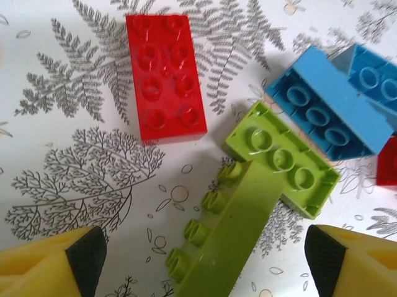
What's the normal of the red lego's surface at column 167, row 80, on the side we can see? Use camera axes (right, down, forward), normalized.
[0.22, -0.15, -0.96]
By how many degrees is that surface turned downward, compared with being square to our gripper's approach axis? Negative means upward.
-35
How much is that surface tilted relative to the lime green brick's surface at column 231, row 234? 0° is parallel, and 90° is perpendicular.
1°
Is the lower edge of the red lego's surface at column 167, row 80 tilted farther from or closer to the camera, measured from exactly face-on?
closer to the camera
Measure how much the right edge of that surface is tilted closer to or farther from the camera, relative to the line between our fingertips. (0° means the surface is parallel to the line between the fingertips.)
farther from the camera by 14°
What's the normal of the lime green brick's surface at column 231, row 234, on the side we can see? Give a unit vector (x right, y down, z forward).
[0.21, -0.13, -0.97]
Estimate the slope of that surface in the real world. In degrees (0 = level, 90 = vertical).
2°
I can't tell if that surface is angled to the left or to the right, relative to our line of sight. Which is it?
to the right
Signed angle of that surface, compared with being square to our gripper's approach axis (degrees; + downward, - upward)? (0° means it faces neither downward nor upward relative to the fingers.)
-33
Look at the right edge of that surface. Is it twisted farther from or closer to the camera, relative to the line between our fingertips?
farther from the camera
